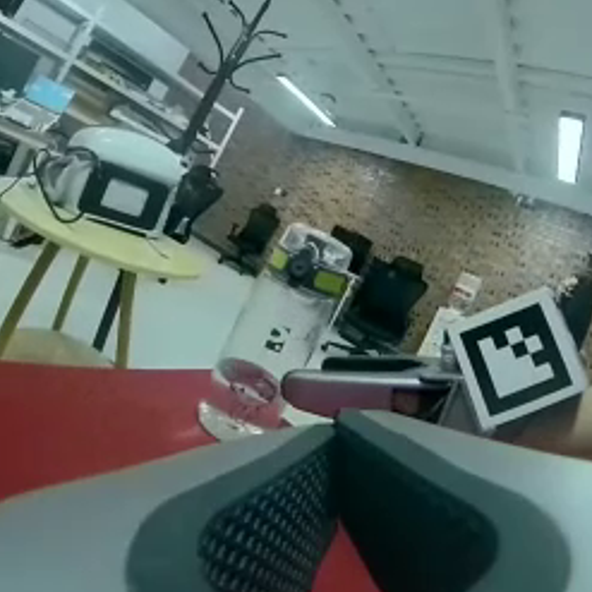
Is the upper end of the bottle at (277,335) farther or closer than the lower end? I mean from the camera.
Closer
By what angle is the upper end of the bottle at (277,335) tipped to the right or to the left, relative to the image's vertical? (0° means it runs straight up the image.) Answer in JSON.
{"direction": "right", "degrees": 29}
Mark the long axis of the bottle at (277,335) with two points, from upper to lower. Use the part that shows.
(332,236) and (220,439)
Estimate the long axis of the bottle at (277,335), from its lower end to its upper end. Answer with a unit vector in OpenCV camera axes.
x=0.47, y=-0.85, z=-0.26
